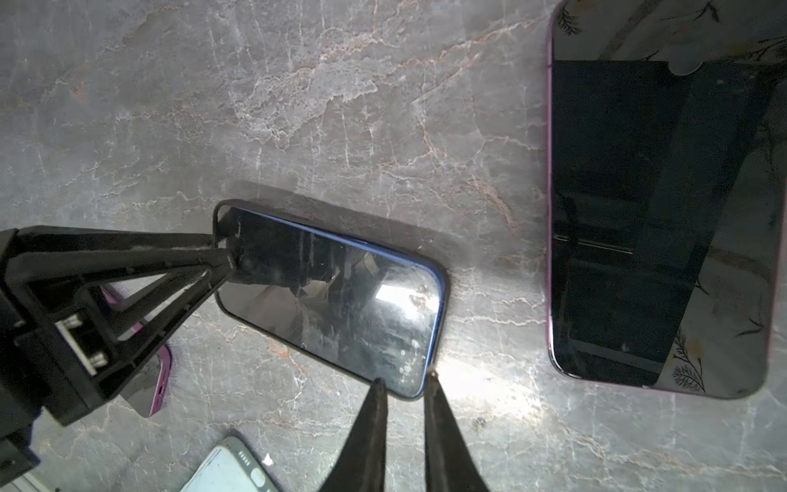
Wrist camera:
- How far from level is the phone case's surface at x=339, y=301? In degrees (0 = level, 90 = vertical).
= 2°
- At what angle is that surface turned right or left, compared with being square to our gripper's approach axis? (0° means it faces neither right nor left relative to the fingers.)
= 21° left
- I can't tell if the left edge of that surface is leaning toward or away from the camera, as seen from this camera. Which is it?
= Away from the camera
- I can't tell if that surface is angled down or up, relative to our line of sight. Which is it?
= Down
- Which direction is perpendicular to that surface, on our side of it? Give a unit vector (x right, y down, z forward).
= (-0.38, 0.20, -0.91)
